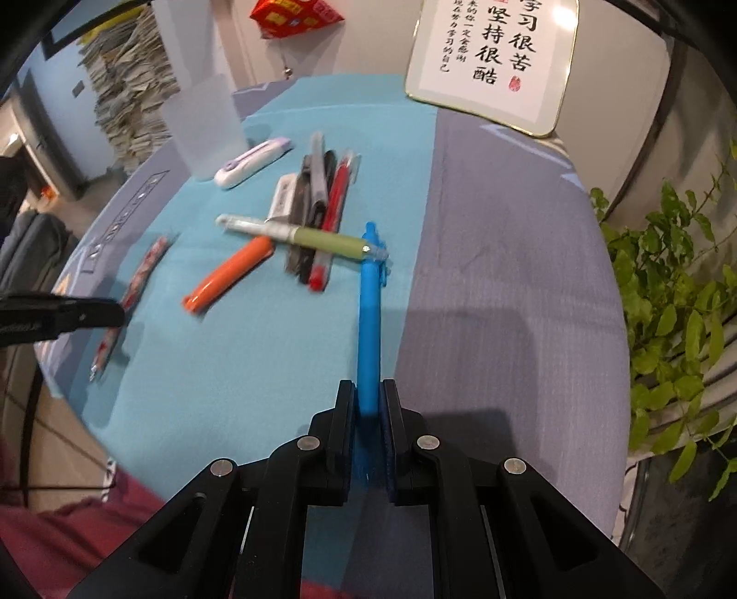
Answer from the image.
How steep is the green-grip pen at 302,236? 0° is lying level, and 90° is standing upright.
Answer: 0 deg
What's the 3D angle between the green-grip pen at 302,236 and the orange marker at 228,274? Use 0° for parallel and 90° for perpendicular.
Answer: 71 deg
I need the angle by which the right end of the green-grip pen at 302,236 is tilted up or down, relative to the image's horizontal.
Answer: down by 13 deg
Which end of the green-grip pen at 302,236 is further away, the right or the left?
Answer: the left end
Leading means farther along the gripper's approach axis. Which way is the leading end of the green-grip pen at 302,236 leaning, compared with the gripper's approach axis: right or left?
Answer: left
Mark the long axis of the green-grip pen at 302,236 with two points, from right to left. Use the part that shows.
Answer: 387,258 and 216,219
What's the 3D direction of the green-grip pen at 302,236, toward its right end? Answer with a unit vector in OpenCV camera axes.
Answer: (0.93, 0.29, -0.23)
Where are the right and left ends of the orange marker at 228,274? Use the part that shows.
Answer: 271,239 and 187,311
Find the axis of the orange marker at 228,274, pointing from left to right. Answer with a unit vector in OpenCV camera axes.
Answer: (0.66, -0.64, 0.40)
